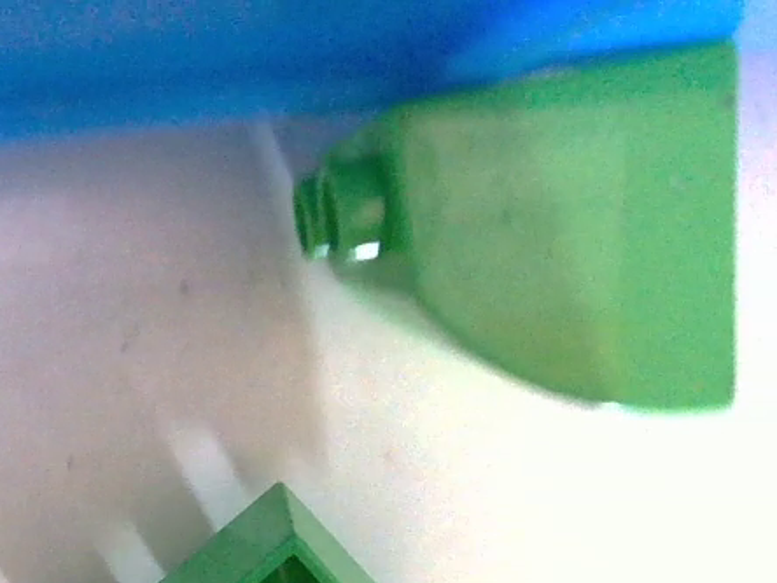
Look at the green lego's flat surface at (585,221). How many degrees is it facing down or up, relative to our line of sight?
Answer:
0°
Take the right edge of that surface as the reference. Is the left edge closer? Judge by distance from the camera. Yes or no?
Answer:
yes
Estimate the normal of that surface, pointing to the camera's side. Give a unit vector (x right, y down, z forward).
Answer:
(0.29, 0.07, -0.96)
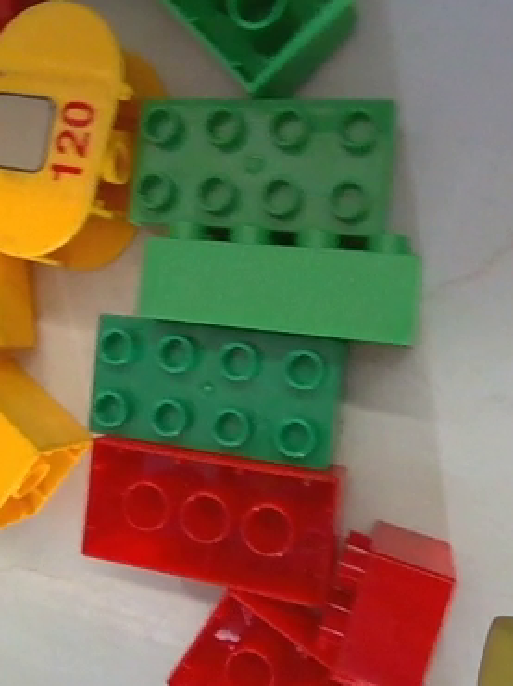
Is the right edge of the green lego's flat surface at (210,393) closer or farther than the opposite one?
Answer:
closer
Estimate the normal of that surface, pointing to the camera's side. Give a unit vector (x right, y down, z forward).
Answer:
(-0.21, 0.02, -0.98)
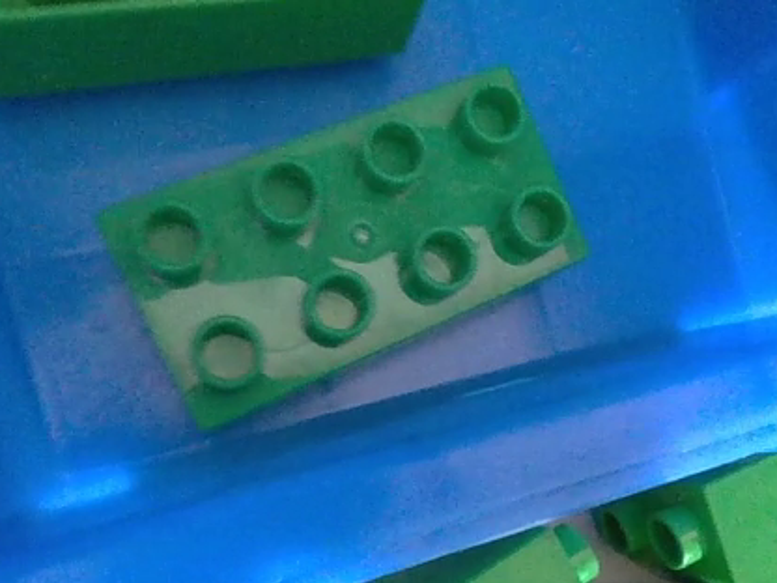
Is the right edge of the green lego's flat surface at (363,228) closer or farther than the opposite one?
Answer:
farther
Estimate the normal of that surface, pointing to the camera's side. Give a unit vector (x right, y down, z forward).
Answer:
(0.22, -0.20, -0.95)
